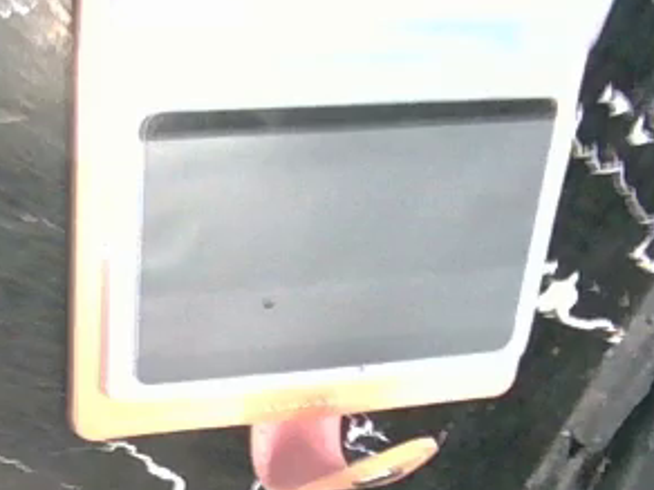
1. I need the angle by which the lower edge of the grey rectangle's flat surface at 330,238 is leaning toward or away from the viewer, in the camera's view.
22 deg away from the viewer.
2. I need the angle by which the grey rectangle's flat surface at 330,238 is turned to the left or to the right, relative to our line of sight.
30 deg to the right.
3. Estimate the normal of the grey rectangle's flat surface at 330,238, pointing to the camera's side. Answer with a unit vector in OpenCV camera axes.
x=0.46, y=0.34, z=-0.82
